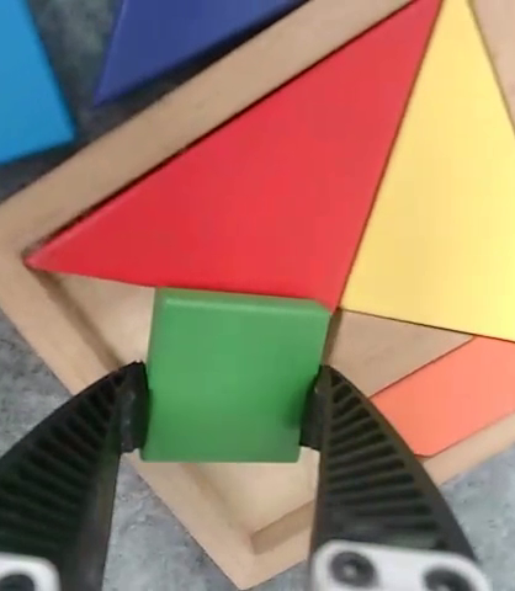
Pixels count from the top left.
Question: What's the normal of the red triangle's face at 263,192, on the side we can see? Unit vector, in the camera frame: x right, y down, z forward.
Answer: [0.23, 0.33, -0.92]

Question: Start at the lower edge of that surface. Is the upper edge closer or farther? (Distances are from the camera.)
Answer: Closer

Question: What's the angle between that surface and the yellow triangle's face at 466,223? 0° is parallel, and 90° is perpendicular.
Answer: 0°

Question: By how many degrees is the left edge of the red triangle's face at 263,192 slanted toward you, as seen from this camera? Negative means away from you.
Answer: 14

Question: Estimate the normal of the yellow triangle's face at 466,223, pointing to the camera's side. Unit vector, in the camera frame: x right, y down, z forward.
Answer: [0.23, 0.33, -0.92]

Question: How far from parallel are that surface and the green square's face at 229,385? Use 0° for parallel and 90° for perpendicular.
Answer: 1°

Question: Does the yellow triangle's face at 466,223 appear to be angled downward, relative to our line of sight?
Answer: Yes

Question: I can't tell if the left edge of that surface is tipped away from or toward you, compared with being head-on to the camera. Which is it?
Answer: Toward me

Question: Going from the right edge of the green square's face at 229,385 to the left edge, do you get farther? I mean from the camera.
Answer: No

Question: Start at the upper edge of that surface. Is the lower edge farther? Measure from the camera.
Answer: Yes

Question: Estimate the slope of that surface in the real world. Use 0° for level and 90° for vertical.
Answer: 2°

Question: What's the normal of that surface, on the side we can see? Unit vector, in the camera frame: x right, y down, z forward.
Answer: [0.22, 0.34, -0.91]

